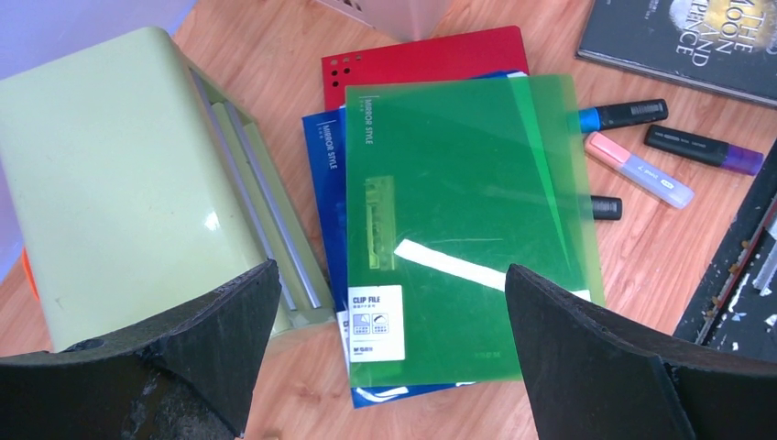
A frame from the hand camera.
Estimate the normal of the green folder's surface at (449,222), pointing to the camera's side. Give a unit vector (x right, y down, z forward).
[-0.05, -0.22, -0.97]
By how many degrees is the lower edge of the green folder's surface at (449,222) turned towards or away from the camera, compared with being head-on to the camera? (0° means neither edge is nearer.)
towards the camera by 13°
